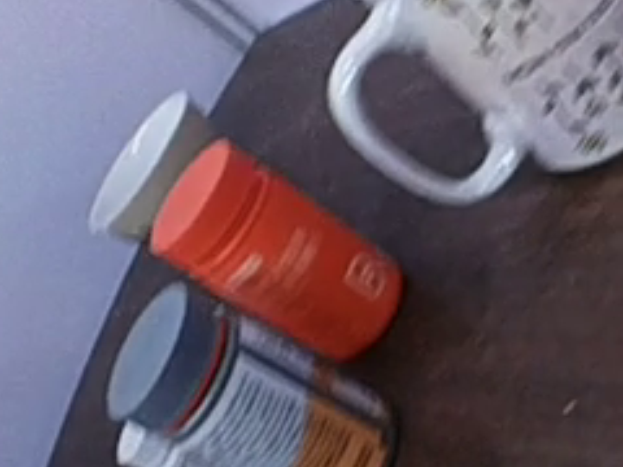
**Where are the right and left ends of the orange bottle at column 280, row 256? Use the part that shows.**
column 383, row 332 and column 178, row 181

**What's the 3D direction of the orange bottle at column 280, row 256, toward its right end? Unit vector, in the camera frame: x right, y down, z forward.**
[0.72, 0.57, 0.40]

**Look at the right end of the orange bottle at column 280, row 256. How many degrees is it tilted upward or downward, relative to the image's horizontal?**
36° down

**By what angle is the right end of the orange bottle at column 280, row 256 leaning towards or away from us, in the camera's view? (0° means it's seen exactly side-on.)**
23° away

